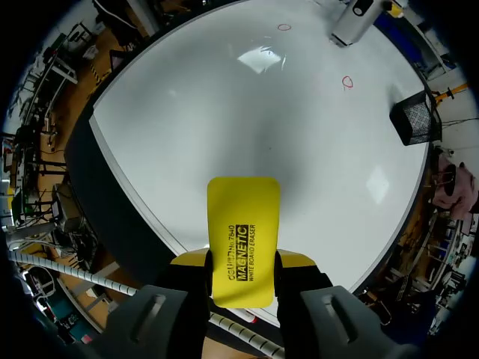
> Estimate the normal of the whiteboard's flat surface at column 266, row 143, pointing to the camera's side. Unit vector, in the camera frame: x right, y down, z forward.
[-0.02, -0.02, -1.00]
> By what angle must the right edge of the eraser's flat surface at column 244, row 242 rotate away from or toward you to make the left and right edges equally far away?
Turn it away from me by 1 degree.
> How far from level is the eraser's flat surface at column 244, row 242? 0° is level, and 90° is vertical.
2 degrees.
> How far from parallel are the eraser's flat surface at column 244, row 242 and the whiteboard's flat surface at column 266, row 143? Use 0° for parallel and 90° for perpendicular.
2 degrees.
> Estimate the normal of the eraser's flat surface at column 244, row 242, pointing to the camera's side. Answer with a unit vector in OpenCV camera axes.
[-0.04, -0.05, -1.00]
